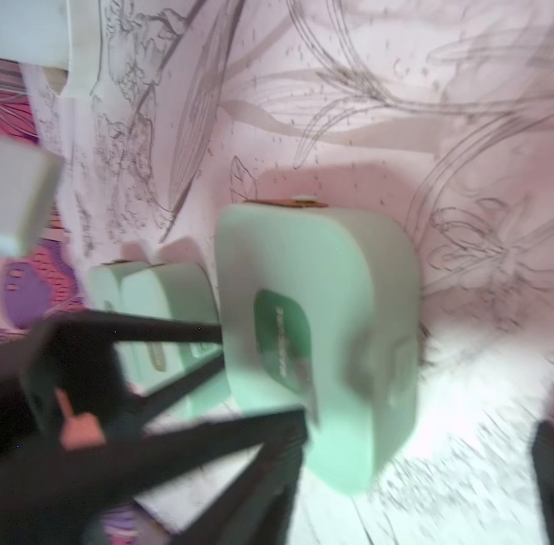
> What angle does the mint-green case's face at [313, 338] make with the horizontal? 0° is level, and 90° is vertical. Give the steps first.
Normal (right, down, forward): x=-0.84, y=0.17, z=-0.51
Up: x=-0.84, y=0.17, z=-0.51
Result: 0 degrees
